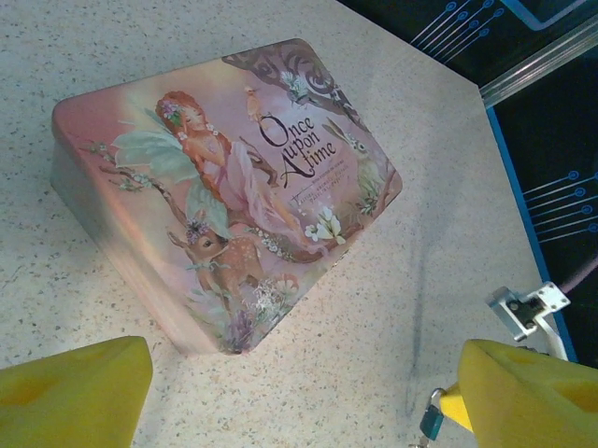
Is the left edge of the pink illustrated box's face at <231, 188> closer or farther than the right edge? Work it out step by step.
Normal (right, down, forward): (0.57, -0.32, -0.75)
Result: closer
